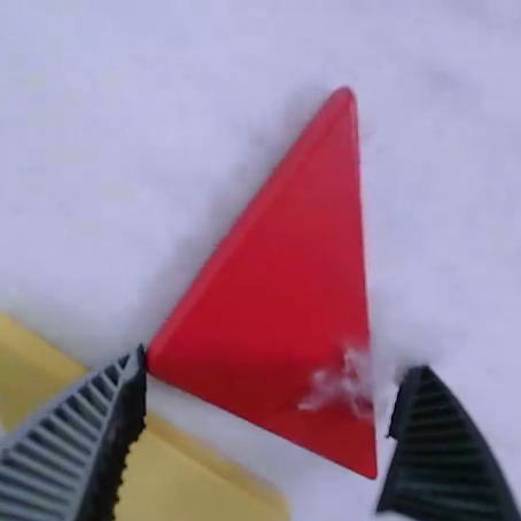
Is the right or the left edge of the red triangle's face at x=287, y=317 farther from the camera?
The right edge

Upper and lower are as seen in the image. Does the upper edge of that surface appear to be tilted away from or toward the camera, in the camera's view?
Toward

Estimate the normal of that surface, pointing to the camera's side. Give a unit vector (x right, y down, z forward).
[0.16, 0.36, -0.92]

